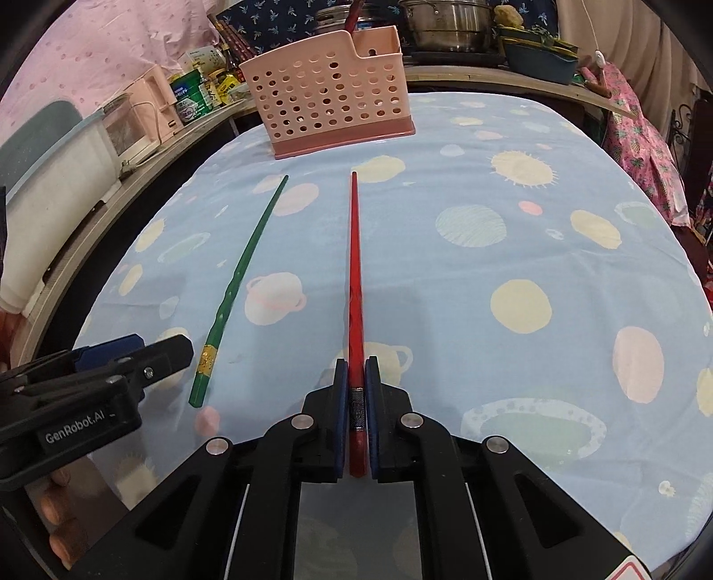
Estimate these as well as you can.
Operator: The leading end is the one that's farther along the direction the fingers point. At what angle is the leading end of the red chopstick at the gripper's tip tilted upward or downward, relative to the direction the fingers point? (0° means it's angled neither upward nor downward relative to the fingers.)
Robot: 35 degrees up.
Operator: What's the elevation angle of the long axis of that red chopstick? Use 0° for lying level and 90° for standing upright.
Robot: 4 degrees.
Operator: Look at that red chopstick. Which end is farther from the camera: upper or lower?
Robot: Upper.
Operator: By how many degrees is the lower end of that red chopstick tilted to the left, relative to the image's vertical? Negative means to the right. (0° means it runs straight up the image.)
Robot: -1
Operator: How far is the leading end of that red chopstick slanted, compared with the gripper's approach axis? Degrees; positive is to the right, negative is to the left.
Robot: -1
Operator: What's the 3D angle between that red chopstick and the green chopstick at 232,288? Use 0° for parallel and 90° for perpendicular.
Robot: 6 degrees.
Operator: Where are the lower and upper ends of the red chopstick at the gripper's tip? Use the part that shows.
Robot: 358,477 and 354,171
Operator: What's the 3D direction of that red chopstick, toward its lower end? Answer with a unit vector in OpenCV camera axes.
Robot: x=0.01, y=0.74, z=-0.68
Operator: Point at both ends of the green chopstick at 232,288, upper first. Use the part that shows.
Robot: 287,175 and 194,407
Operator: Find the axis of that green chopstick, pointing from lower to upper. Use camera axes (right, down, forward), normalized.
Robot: x=0.07, y=-0.78, z=0.62
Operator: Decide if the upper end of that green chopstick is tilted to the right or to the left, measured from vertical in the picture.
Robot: Right.
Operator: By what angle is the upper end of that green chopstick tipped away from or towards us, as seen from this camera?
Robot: 40 degrees away.
